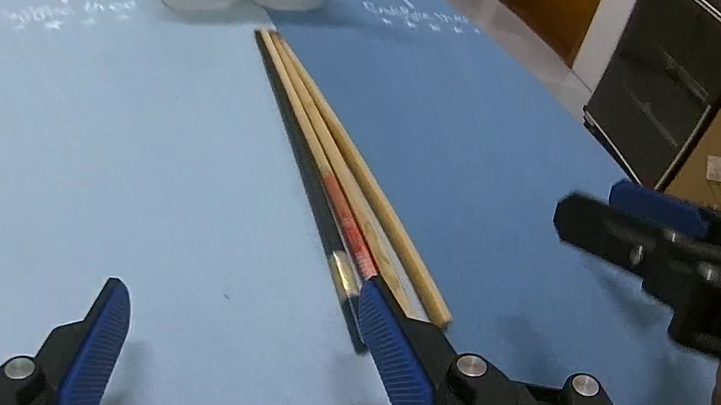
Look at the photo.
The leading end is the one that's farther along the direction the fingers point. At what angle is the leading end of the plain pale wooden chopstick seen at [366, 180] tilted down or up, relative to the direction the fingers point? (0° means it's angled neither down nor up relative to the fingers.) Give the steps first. Ends: upper [278, 36]; lower [444, 328]
Axis, lower to upper (right, down, forward): x=-0.40, y=-0.74, z=0.54
Fingers: x=-0.27, y=-0.33, z=0.90
Result: 30° up
